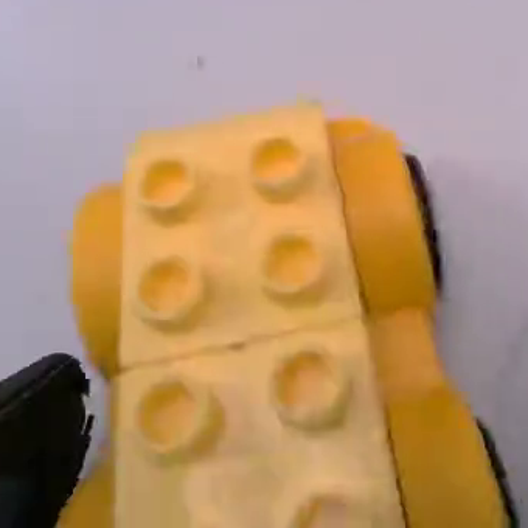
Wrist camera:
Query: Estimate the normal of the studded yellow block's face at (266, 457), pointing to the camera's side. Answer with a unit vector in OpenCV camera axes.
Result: [-0.19, -0.45, -0.87]
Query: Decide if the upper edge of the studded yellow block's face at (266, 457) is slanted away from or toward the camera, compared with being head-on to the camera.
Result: Away from the camera
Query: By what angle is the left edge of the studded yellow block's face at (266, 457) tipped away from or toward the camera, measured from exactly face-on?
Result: 11° away from the camera
